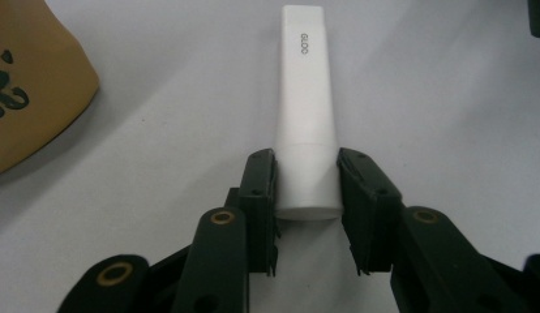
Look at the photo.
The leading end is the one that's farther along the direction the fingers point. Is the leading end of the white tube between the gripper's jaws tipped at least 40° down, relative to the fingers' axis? nope
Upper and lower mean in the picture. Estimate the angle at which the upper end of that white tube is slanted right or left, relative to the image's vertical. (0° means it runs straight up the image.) 1° left
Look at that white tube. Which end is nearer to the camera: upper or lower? the lower end
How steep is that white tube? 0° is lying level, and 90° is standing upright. 3°
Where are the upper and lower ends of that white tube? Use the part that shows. <305, 4> and <308, 219>
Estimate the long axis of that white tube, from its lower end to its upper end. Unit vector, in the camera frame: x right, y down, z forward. [0.04, -0.92, 0.40]
